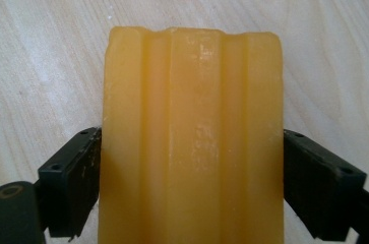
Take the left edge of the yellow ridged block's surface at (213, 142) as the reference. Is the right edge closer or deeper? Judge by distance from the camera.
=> Deeper
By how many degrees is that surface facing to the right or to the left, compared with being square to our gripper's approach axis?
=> To the right by 4°
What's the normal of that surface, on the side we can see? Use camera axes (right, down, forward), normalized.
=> [0.16, -0.05, -0.99]
